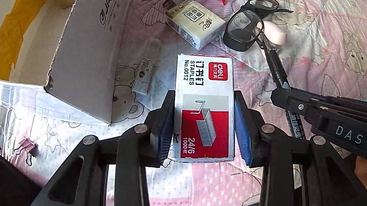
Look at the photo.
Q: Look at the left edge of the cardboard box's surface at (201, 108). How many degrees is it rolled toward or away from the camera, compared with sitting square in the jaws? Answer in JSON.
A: {"direction": "toward", "degrees": 7}
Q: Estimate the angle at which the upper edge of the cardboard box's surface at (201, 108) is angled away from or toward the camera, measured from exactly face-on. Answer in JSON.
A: {"direction": "away", "degrees": 8}
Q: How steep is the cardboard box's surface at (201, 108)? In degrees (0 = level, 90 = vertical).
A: 6 deg
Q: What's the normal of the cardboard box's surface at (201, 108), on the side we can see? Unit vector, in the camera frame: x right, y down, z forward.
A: x=0.02, y=-0.16, z=-0.99
